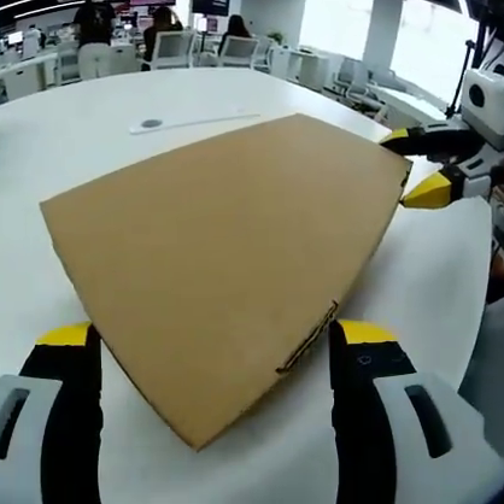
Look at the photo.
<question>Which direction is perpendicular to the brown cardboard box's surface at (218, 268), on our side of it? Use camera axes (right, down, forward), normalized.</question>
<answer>(0.16, -0.63, -0.76)</answer>
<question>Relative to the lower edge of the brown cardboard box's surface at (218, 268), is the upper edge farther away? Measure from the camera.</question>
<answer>Yes</answer>
